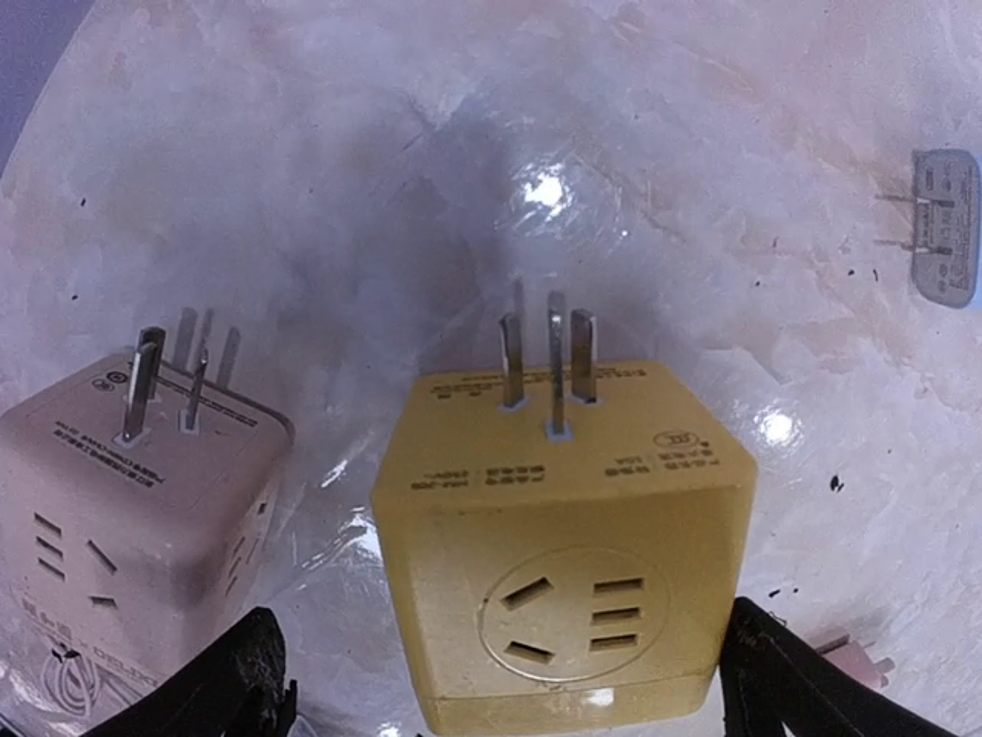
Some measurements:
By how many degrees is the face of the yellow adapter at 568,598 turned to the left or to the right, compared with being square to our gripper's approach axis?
right by 1 degree

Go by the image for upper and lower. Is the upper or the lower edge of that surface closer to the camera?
upper

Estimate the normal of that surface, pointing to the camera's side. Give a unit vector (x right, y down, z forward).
[0.01, 0.28, -0.96]

